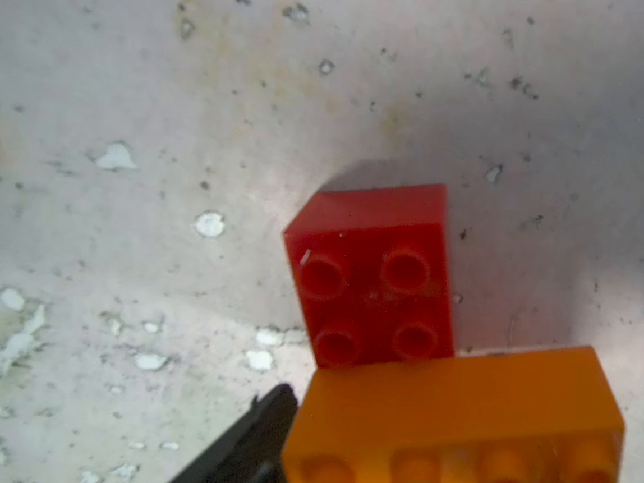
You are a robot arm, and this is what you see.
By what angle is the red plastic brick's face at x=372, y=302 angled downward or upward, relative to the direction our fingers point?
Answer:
7° upward
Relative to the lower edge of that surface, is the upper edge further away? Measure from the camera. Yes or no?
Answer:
no
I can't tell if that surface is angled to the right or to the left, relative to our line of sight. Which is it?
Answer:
to the left
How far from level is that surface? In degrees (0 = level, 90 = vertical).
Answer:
1°
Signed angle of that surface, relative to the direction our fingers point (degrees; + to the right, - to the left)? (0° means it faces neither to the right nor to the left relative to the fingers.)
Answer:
4
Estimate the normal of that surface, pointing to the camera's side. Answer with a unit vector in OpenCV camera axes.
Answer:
[-0.28, 0.47, -0.84]
